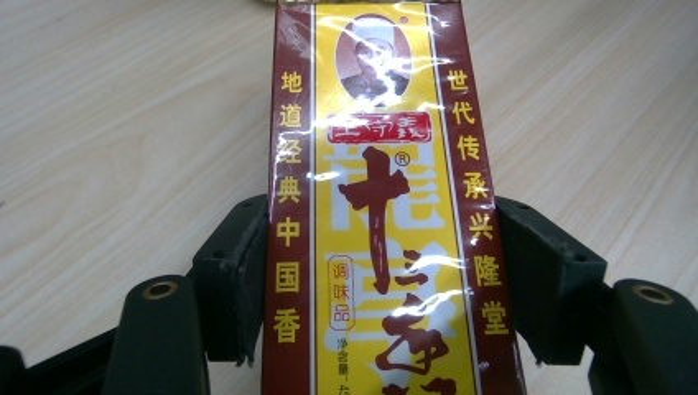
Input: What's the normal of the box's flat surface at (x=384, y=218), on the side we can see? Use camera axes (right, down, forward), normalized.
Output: [0.02, -0.31, -0.95]
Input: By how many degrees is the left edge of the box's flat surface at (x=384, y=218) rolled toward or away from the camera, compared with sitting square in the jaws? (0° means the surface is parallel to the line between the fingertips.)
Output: 1° toward
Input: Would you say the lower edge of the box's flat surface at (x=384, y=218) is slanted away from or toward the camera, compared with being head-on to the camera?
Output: Toward
